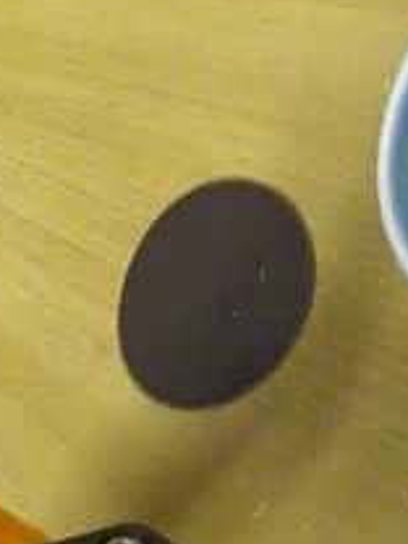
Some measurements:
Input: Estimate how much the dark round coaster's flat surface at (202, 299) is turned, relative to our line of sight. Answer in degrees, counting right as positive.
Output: -36
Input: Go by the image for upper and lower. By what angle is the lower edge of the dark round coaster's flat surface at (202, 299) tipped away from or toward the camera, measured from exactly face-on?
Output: 0°
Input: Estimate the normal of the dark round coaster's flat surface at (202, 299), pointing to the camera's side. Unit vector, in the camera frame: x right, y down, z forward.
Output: [-0.59, -0.03, -0.81]
